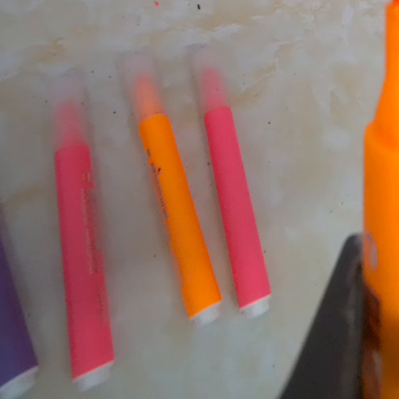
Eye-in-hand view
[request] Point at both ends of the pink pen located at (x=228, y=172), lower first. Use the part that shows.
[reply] (x=259, y=314) and (x=201, y=44)
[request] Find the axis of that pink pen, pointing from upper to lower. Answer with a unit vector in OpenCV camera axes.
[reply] [0.25, 0.94, -0.23]
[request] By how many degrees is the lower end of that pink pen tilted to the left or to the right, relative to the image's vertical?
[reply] right by 12°
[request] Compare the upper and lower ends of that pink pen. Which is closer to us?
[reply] lower
